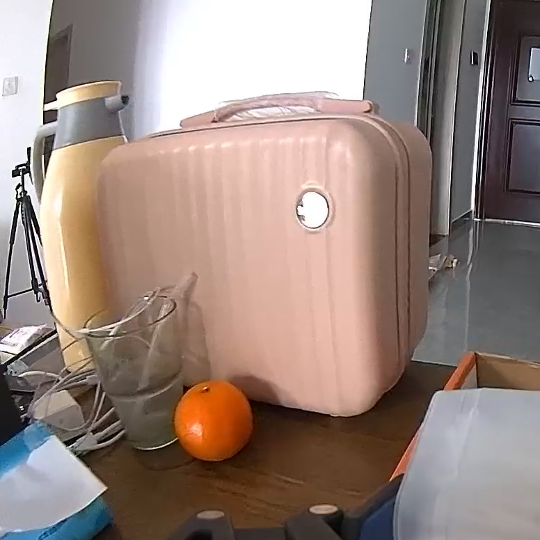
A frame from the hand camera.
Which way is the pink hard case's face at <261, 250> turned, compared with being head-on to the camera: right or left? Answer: Left.
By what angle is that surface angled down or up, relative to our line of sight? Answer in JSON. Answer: {"direction": "down", "degrees": 19}
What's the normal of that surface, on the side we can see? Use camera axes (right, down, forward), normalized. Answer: [-0.52, 0.31, -0.79]
